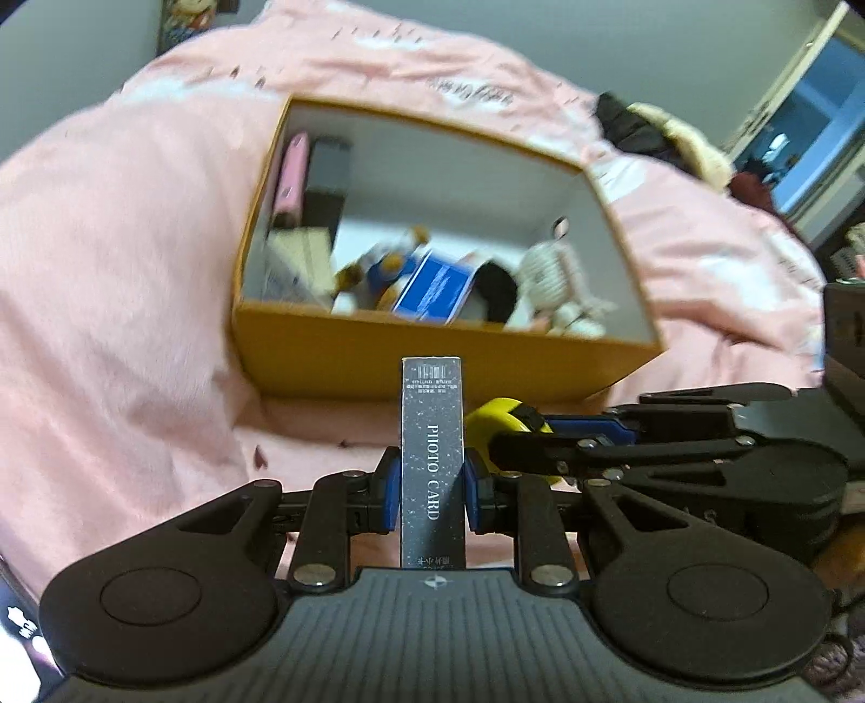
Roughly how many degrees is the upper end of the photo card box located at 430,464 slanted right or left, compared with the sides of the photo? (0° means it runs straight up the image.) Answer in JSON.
{"direction": "left", "degrees": 2}
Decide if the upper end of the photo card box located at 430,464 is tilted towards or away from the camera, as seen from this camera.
Away.
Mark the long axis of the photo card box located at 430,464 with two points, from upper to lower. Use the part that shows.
428,356 and 433,570
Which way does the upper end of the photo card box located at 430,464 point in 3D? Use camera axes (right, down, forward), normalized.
x=-0.03, y=-0.89, z=0.46
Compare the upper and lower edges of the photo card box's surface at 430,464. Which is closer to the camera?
The lower edge.
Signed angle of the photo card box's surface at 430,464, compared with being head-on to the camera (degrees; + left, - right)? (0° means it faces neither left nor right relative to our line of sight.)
-1
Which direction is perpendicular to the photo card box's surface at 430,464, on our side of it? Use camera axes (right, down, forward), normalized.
x=0.02, y=-0.45, z=-0.89
